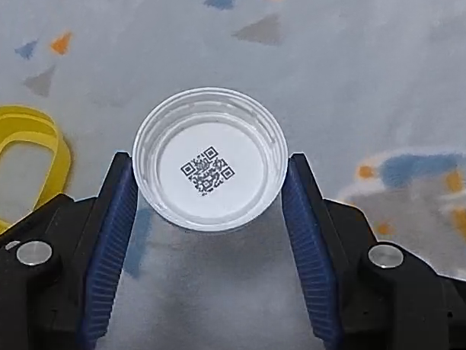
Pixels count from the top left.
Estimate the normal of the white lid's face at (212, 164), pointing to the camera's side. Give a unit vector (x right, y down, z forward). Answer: (-0.01, -0.18, -0.98)
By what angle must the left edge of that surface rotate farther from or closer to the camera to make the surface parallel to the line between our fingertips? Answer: turn it 3 degrees closer to the camera
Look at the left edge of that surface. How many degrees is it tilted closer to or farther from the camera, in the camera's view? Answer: 3 degrees farther
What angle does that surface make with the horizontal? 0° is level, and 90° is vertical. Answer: 21 degrees
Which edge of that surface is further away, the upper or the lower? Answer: upper
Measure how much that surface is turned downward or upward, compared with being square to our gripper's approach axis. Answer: 41 degrees up
